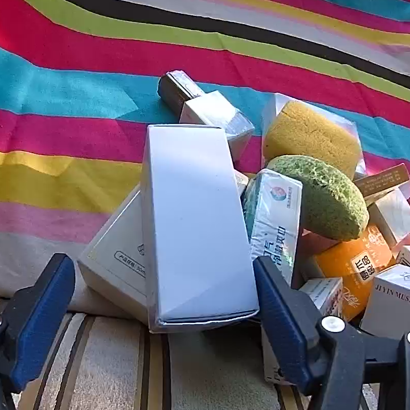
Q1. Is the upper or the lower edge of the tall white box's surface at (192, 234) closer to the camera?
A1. lower

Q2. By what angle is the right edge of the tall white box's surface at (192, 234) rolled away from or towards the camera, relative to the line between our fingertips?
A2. 2° away

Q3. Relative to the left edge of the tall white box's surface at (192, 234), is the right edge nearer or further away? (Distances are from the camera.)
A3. further away

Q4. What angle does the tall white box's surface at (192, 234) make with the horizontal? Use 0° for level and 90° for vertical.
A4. 5°

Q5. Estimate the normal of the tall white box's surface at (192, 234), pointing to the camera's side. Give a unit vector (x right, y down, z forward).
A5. (0.18, -0.42, -0.89)

